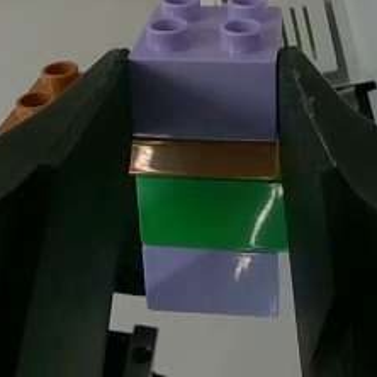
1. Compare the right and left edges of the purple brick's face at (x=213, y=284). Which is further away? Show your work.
Normal (right, down, forward): x=-0.16, y=0.60, z=-0.78
Result: Left.
